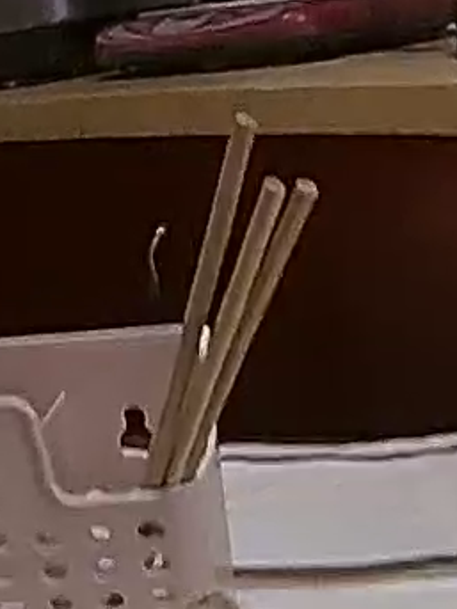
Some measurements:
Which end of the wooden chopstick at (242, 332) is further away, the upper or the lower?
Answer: lower
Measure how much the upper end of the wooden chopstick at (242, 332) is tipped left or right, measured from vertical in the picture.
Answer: 23 deg right
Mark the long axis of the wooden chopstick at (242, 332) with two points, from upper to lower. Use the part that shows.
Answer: (308, 179) and (175, 486)
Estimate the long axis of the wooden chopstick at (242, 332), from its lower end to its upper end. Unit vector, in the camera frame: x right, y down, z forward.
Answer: x=0.30, y=-0.72, z=-0.63
